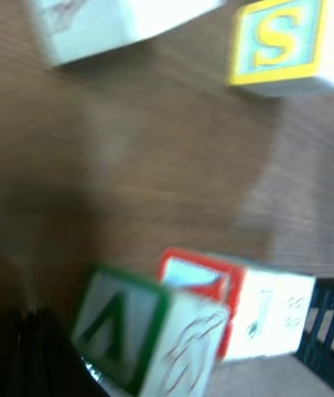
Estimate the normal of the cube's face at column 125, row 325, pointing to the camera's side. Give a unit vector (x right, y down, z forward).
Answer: [-0.47, -0.40, -0.79]
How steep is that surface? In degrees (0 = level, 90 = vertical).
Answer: 89 degrees
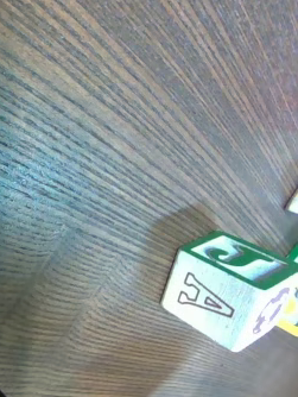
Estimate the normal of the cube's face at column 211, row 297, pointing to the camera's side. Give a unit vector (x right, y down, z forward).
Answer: [-0.55, 0.22, -0.81]
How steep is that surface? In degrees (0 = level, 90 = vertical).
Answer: 89 degrees
